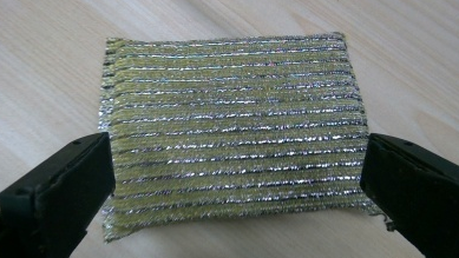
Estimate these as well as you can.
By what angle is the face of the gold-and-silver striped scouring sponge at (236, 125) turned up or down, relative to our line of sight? Up by 13 degrees
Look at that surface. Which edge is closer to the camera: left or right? The left edge
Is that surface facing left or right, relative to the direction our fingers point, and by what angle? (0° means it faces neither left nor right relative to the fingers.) Right by 4 degrees
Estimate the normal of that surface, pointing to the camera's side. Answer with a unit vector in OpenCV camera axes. x=0.12, y=-0.21, z=-0.97
